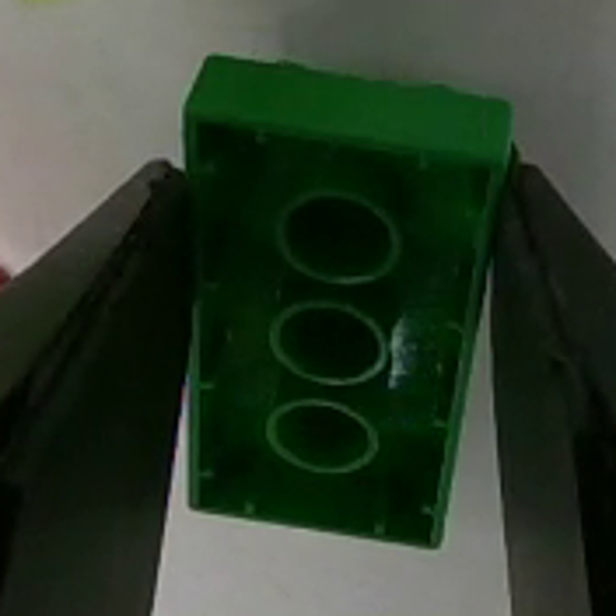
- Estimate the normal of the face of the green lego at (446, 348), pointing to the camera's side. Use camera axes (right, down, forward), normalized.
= x=-0.18, y=0.64, z=-0.74
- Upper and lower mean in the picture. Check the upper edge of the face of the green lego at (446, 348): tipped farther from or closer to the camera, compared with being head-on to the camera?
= Closer.
